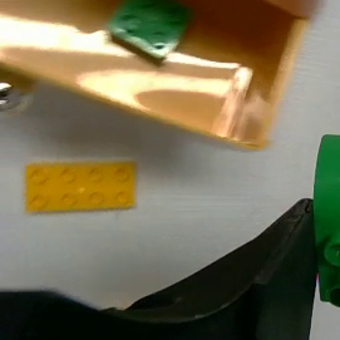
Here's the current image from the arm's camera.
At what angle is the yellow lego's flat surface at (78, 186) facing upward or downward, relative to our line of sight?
5° downward
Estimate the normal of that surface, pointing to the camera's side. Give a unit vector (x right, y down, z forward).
(0.05, 0.05, -1.00)
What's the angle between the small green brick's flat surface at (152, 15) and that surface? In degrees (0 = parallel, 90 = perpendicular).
3°
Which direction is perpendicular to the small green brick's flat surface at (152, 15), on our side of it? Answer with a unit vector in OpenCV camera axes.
(0.06, 0.00, -1.00)
